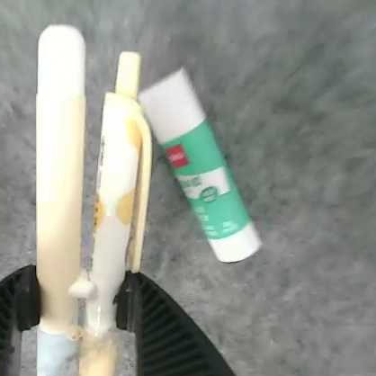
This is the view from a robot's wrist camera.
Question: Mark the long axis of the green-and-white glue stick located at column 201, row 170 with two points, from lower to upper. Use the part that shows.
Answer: column 244, row 258 and column 158, row 81

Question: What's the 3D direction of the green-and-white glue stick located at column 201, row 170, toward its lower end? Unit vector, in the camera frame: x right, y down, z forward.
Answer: x=0.42, y=0.85, z=0.32

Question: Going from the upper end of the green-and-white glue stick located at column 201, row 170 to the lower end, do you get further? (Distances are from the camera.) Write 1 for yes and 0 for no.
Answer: 1

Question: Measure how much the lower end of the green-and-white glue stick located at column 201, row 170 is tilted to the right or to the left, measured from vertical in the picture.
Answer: 26° to the right.

